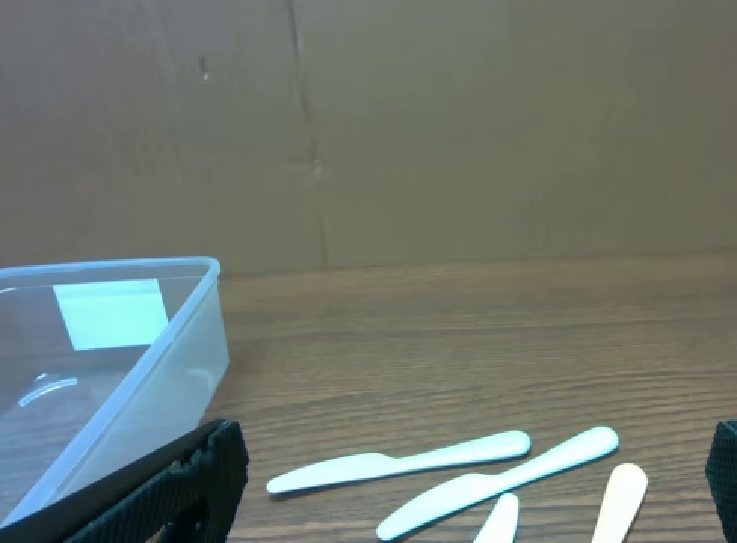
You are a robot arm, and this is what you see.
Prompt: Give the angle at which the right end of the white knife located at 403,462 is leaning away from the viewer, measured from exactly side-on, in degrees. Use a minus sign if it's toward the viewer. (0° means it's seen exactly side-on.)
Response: 0

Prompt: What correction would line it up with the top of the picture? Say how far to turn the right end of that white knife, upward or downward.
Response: Turn it downward by 8°

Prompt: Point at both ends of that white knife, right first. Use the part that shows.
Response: 530,444 and 266,481

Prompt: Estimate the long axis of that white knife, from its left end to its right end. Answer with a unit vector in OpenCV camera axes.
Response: x=1.00, y=-0.08, z=-0.04

